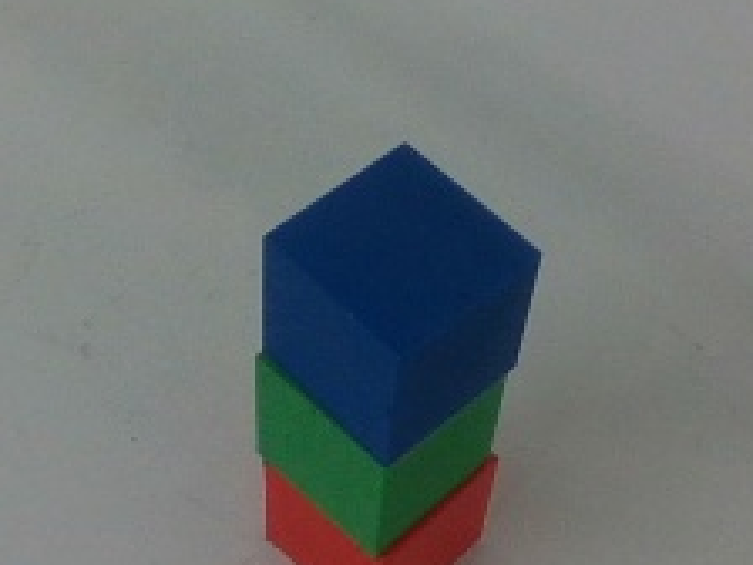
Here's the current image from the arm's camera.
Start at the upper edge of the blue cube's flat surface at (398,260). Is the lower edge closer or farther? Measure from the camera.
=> closer
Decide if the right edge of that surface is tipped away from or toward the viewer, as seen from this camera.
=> away
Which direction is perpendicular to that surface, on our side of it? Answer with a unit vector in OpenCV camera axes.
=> [0.11, -0.58, -0.81]
